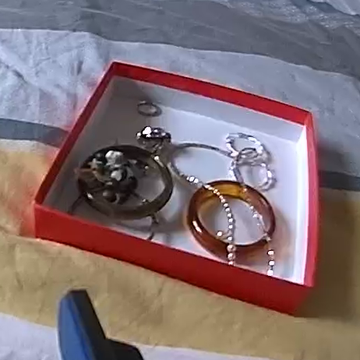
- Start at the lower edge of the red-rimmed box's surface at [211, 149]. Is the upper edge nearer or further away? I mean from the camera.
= Further away
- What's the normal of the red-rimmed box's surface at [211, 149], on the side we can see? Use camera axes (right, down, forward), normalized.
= x=0.20, y=-0.70, z=-0.69
